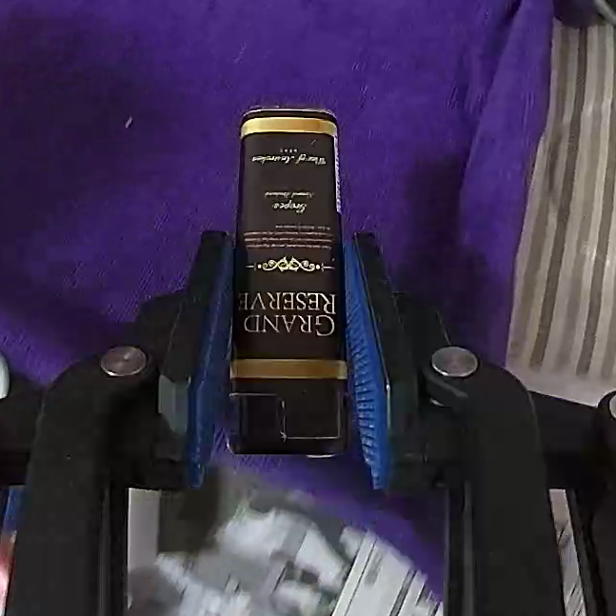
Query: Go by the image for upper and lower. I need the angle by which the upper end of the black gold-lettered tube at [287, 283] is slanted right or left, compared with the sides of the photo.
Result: 0°.
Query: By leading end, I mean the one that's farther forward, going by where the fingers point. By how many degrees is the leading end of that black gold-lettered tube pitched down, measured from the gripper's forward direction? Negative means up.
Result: -41
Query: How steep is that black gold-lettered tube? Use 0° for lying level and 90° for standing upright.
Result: 1°.
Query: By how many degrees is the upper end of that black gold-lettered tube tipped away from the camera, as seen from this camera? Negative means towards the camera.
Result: 17
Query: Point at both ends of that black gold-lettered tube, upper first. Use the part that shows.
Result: [287, 109] and [287, 455]
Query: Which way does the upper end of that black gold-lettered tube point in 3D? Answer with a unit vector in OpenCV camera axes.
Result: x=-0.01, y=-0.97, z=0.23
